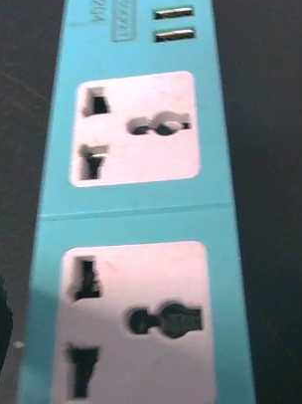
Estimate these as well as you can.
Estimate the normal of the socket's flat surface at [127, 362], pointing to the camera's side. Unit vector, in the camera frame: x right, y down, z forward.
(-0.19, -0.36, -0.91)

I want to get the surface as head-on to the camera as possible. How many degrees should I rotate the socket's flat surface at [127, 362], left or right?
turn it right by 14 deg

